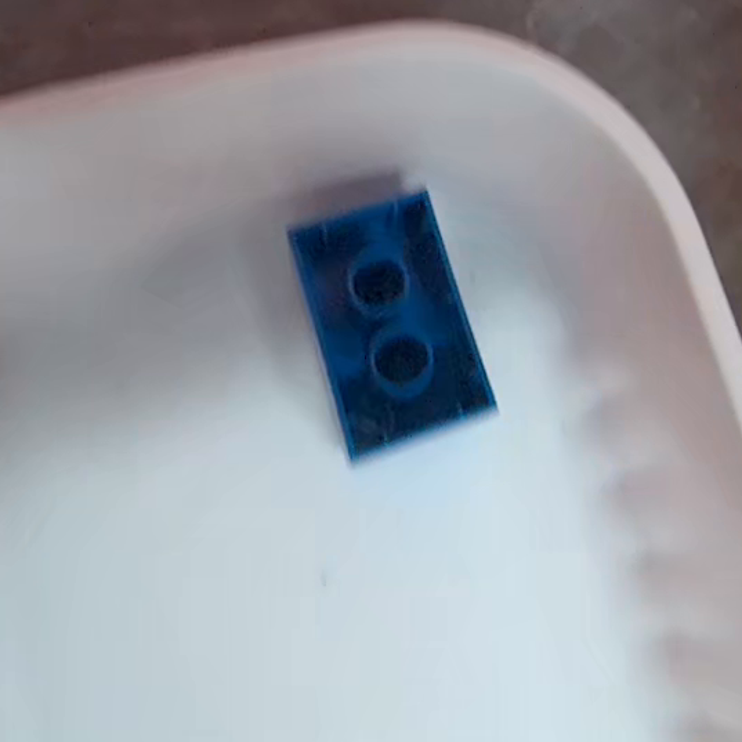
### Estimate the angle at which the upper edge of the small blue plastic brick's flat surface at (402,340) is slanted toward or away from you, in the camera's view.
8 deg away

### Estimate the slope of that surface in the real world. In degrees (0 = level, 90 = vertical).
5 deg

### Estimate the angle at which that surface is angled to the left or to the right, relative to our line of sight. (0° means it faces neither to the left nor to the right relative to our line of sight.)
0 deg

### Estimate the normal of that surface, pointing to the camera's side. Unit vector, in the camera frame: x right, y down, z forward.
[-0.04, -0.11, -0.99]

